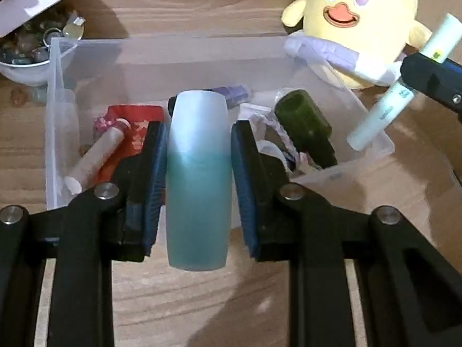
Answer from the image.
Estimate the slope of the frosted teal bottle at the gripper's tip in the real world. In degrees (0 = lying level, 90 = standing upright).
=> 22°
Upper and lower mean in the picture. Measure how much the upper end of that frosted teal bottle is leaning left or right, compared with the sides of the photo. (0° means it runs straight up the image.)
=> 0°
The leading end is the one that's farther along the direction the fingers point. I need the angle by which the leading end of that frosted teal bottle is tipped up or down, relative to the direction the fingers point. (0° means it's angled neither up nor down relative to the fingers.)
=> Up by 43°
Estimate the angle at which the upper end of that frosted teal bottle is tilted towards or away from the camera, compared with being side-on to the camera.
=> Away by 9°
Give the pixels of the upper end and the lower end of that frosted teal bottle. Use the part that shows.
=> 199,90 and 200,270
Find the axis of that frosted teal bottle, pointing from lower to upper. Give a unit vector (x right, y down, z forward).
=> (-0.04, -0.99, 0.16)
